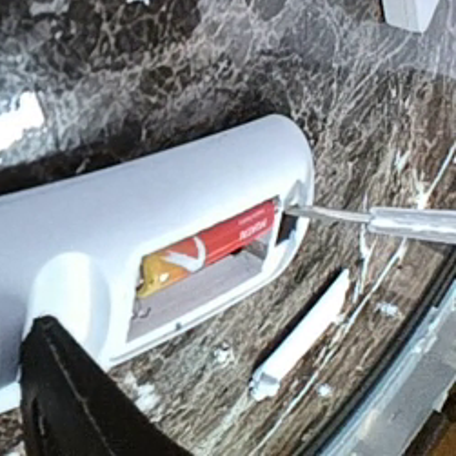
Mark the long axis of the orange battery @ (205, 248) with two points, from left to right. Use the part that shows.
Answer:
(131, 282) and (278, 211)
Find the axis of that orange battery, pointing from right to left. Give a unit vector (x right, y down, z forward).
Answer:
(-0.65, 0.29, -0.71)
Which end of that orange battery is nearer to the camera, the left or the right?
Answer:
left
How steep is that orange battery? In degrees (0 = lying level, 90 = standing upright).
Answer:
2°
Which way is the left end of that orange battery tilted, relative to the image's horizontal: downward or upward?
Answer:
down
